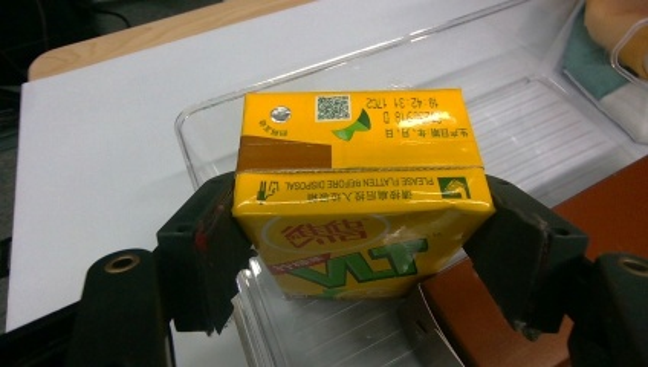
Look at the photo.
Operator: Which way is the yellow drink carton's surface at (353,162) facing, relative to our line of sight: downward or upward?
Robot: Up.
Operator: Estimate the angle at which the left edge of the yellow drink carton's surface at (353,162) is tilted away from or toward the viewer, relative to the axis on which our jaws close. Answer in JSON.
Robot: {"direction": "away", "degrees": 1}
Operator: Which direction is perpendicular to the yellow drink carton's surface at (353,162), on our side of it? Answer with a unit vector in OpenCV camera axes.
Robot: [-0.01, -0.43, -0.90]
